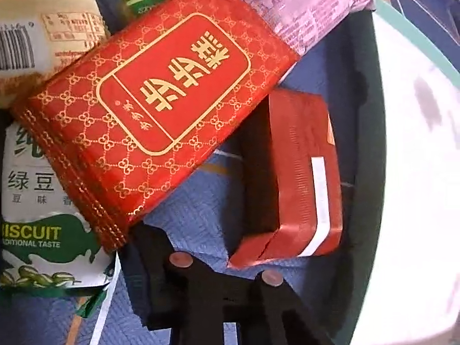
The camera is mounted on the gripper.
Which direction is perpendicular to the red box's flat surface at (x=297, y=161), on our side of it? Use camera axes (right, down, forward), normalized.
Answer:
(0.47, -0.17, -0.87)
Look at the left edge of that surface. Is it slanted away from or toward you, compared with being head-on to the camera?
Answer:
toward
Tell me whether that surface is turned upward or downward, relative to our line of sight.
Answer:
up
